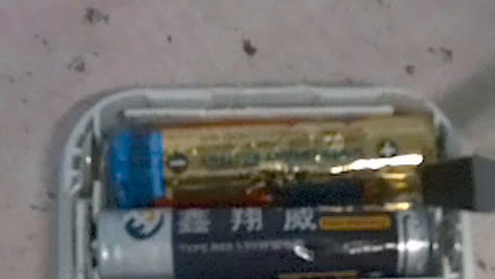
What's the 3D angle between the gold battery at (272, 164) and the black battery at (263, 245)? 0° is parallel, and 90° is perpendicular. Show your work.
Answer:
Ends: left (105, 166); right (438, 162)
Axis, right to left (right, down, forward): x=-1.00, y=0.01, z=-0.03
Other ends: right (431, 239); left (94, 251)
Other axis, left to right: x=1.00, y=-0.03, z=0.00
Result: 2 degrees
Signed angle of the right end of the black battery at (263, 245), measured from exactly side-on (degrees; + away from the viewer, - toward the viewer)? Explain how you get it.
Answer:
Ends: right (431, 239); left (94, 251)
Axis, left to right (right, down, forward): x=1.00, y=-0.03, z=0.00
Result: 1
